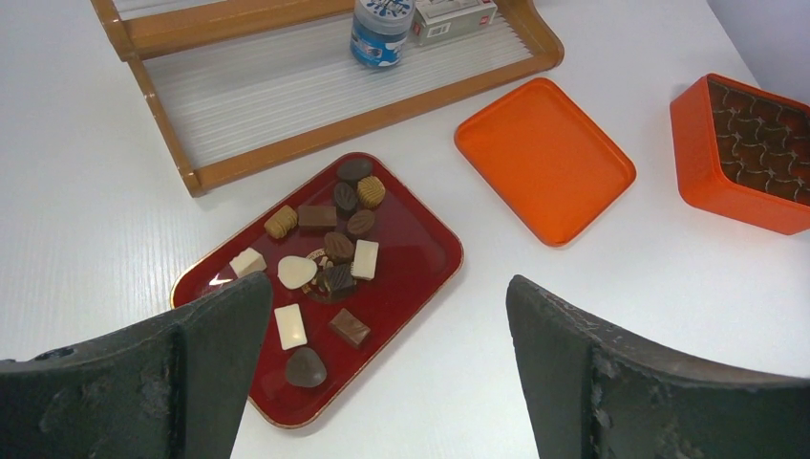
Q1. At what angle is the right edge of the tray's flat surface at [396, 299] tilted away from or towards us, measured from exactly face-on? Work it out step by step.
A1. Normal (right, down, forward): [0.24, -0.37, -0.90]
Result: Away by 13 deg

